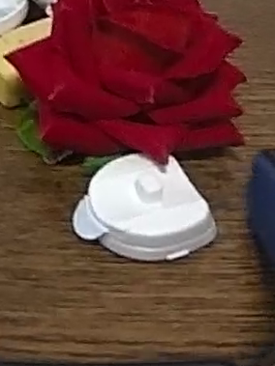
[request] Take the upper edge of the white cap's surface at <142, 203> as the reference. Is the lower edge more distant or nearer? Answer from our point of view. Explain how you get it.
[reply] Normal (right, down, forward): x=0.03, y=-0.66, z=-0.75
Result: nearer
